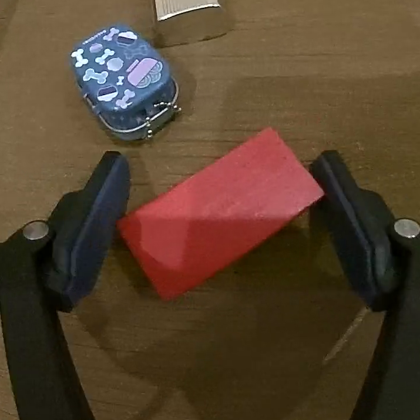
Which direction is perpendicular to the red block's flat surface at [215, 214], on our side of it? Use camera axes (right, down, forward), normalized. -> (-0.07, -0.13, -0.99)
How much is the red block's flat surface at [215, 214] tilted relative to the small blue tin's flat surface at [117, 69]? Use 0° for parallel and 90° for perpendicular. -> 5°.
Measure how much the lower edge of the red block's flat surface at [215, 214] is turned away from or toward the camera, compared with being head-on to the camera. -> 7° toward.
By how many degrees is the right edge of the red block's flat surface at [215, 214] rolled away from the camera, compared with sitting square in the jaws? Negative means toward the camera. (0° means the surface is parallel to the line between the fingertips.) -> -3
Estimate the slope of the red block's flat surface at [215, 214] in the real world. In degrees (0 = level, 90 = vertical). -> 2°.
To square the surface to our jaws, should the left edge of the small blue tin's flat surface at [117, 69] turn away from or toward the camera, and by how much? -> Turn it 1° toward the camera.
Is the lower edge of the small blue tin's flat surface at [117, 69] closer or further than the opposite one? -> Closer.
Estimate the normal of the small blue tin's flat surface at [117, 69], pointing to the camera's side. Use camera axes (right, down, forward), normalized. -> (-0.04, -0.22, -0.97)
